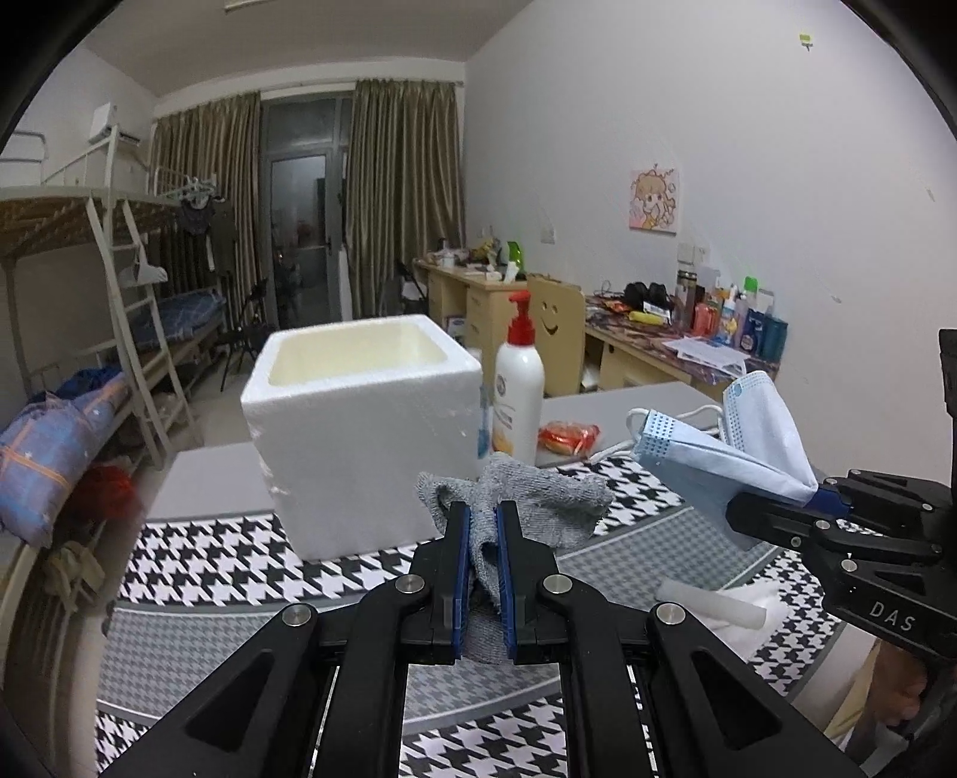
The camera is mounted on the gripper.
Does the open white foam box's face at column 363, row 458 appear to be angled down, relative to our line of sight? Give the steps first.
Normal (right, down, forward): [0.38, 0.40, -0.84]
Result: Yes.

